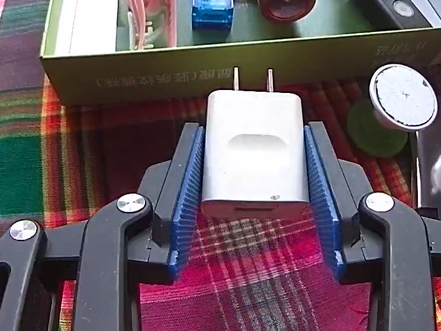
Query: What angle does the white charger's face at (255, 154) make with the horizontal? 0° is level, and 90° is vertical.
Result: 3°.
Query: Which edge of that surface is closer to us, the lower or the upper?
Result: Lower.
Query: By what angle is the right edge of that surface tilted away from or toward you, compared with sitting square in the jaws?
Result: 3° away.
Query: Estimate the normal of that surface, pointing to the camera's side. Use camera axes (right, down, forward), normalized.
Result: (0.00, -0.37, -0.93)
